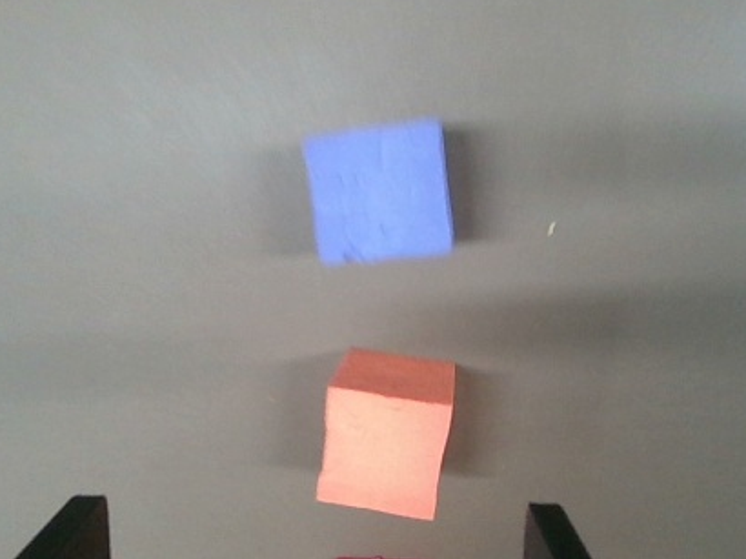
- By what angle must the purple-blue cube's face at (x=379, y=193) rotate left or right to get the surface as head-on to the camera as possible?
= turn it right by 6 degrees
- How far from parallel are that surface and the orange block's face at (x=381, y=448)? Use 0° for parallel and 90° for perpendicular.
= 1 degree
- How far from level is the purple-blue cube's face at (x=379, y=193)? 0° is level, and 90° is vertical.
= 1 degree
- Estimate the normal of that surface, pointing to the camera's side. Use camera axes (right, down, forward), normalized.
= (-0.12, 0.19, -0.98)
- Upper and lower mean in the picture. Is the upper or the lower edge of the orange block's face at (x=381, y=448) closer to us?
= upper
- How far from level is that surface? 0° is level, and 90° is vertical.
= 1 degree
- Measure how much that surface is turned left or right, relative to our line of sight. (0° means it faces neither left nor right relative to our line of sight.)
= left by 6 degrees
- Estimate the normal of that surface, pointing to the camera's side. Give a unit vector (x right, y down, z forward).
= (-0.10, 0.20, -0.98)
